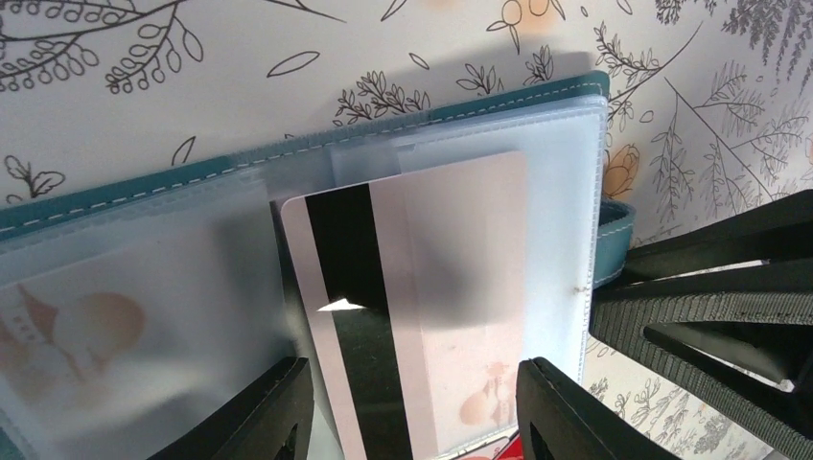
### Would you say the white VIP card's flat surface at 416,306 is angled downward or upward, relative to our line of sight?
Downward.

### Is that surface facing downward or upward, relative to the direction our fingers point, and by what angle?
2° upward.

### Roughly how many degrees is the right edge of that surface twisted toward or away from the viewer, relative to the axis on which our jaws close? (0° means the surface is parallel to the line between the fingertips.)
23° away from the viewer.

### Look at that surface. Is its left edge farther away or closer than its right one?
Closer.

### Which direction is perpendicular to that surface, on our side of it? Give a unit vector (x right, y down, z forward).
(0.37, 0.36, -0.86)

